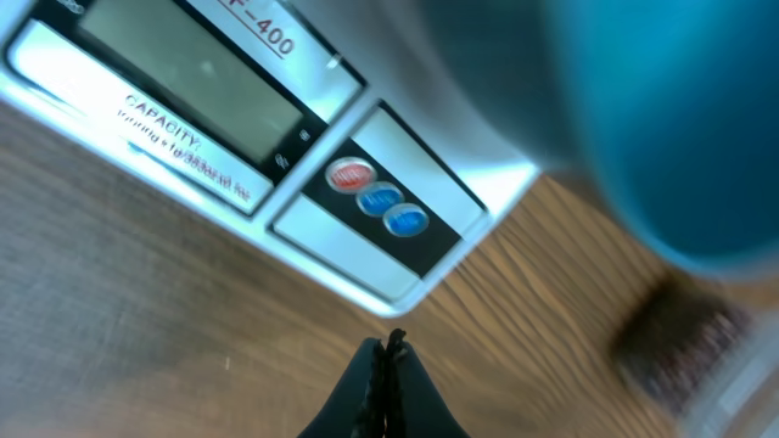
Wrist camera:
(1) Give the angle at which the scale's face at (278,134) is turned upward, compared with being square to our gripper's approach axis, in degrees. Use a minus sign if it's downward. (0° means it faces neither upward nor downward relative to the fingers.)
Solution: -3
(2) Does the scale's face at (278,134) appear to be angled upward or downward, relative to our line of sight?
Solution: Downward
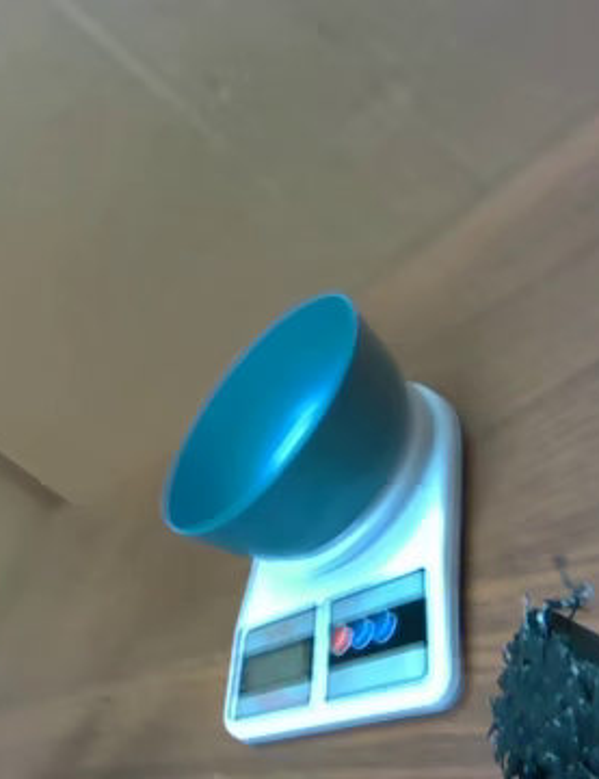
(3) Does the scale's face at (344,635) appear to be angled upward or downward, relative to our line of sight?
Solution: Upward
